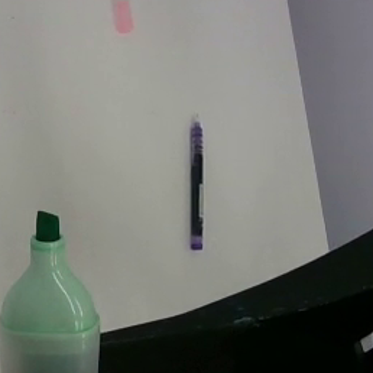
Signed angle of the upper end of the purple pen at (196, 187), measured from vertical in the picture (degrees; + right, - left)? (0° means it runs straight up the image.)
0
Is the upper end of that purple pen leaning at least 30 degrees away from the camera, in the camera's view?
no
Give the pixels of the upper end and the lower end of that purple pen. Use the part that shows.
(196, 120) and (196, 250)
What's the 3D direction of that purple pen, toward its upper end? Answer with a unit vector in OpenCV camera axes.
x=-0.02, y=-0.96, z=0.30
